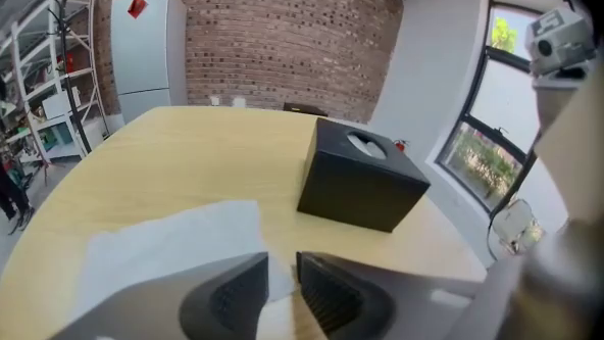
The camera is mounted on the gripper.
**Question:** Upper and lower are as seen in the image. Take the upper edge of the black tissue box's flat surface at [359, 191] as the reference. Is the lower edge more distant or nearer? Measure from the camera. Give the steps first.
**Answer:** Normal (right, down, forward): x=-0.09, y=0.51, z=-0.86
Result: more distant

